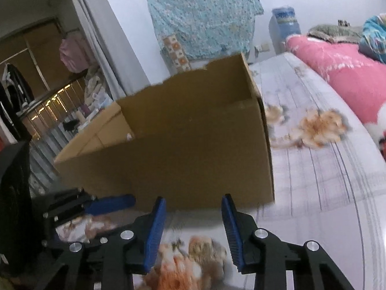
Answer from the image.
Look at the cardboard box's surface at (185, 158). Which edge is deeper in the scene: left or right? Left
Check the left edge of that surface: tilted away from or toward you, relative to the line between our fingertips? Away
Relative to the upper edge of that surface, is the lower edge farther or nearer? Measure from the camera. Farther
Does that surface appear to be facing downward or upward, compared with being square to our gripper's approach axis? Down
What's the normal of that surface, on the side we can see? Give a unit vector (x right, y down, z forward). x=-0.18, y=0.64, z=-0.75
